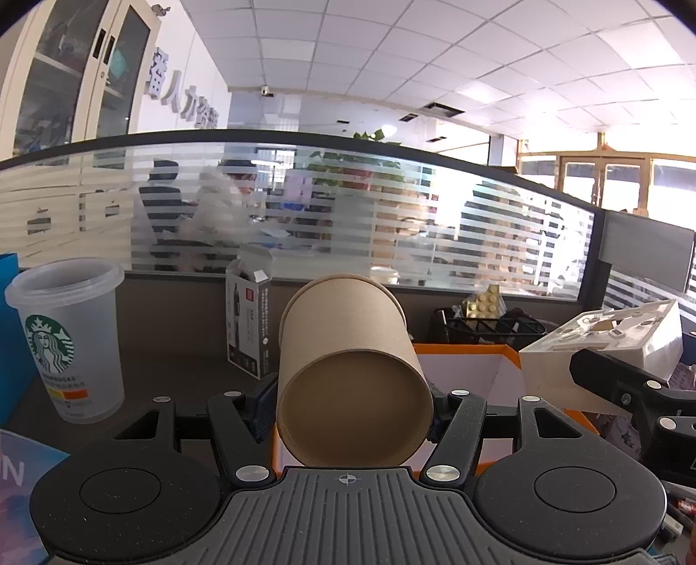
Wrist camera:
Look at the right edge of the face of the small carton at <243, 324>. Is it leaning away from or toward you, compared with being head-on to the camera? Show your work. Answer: Normal (right, down, forward): x=-0.54, y=0.19, z=-0.82
Result: Toward.
